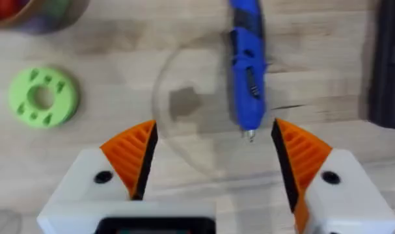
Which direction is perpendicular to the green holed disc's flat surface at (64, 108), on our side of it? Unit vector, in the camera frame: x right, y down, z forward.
(0.04, 0.18, -0.98)
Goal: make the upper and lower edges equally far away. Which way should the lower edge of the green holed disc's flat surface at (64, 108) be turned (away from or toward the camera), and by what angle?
Turn it toward the camera by 9 deg.
